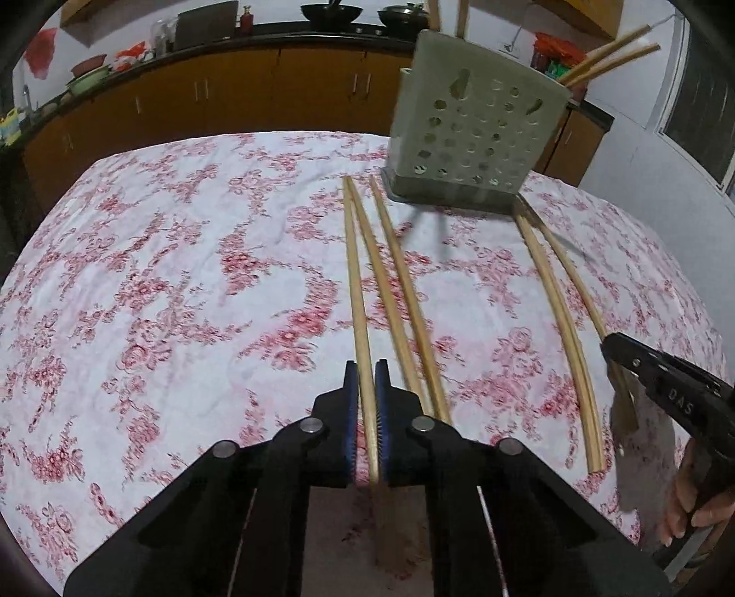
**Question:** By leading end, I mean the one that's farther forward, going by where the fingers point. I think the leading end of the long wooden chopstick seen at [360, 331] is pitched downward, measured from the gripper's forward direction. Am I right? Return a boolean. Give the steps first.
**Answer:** Ends: upper [345, 177]; lower [377, 485]
Axis, lower to upper (right, down, forward): x=-0.10, y=-0.77, z=0.62
Fingers: x=-0.01, y=-0.27, z=0.96
Result: false

